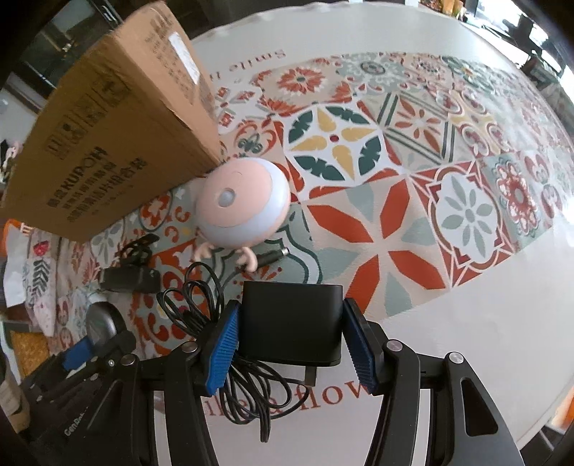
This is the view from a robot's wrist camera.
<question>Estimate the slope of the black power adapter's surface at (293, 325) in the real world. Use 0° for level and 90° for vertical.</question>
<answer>5°</answer>
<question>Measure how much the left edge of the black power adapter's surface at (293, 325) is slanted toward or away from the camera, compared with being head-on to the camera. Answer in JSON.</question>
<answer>{"direction": "away", "degrees": 6}</answer>
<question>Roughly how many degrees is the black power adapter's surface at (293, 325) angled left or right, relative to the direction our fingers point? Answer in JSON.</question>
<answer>{"direction": "left", "degrees": 8}</answer>
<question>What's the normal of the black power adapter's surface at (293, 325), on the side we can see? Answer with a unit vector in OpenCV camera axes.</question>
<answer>(-0.14, -0.32, -0.94)</answer>
